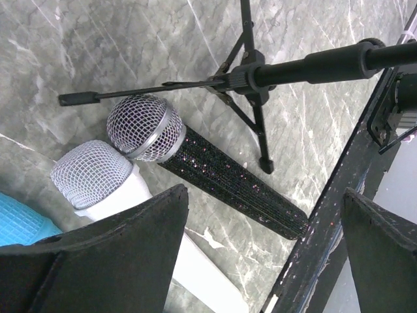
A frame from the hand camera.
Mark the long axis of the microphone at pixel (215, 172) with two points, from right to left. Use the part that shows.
(305, 231) and (114, 106)
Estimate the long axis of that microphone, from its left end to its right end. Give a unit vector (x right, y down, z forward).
(0.69, 0.49, 0.52)
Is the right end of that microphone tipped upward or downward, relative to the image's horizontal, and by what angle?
Downward by 33 degrees
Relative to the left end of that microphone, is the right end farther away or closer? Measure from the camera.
Farther away
